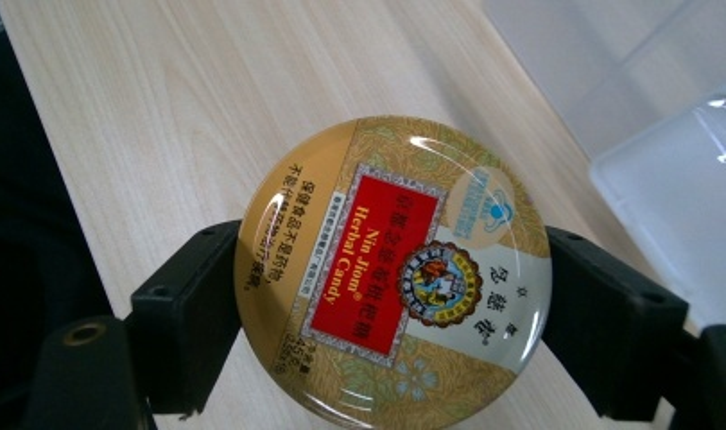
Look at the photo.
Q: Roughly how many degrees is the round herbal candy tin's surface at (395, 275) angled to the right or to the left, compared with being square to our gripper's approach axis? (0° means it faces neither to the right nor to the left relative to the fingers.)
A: left by 5 degrees
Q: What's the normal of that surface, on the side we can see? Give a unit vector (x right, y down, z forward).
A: [-0.02, -0.16, -0.99]
